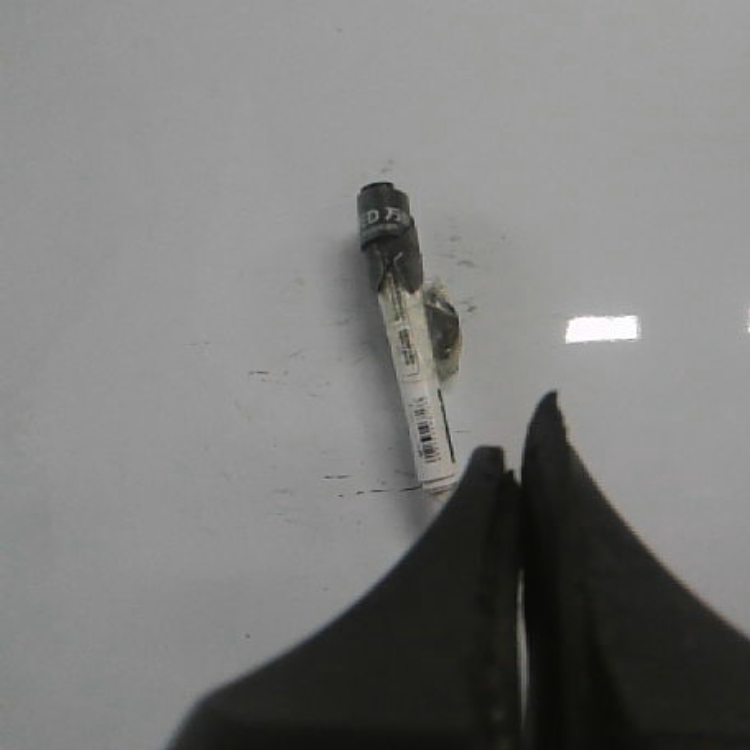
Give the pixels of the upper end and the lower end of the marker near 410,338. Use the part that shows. 378,182 and 441,493
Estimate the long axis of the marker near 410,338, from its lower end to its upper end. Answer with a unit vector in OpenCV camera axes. [-0.20, -0.98, -0.02]
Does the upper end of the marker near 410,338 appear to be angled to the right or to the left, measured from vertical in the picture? left
